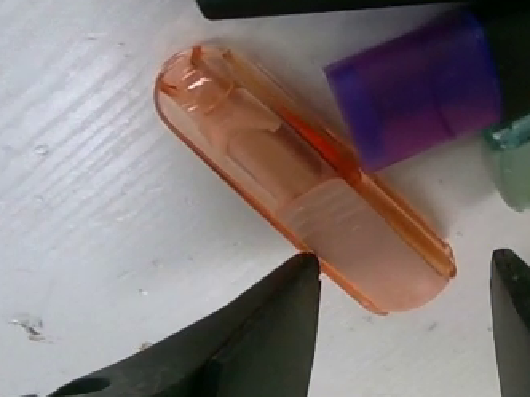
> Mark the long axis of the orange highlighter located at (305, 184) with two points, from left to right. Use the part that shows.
(169, 59) and (432, 300)
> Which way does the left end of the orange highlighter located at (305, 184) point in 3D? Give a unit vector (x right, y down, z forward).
x=-0.69, y=-0.60, z=-0.41
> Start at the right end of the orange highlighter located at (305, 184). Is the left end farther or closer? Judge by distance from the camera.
Closer.
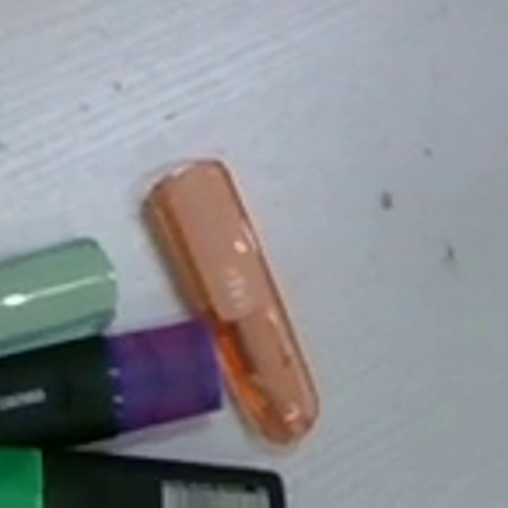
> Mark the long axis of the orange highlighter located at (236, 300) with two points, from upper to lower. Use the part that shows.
(177, 169) and (298, 440)
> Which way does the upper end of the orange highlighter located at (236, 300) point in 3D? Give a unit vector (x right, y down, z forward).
x=-0.44, y=-0.90, z=0.07
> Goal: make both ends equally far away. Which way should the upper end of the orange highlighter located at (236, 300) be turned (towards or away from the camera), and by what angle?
Turn it 3 degrees towards the camera.
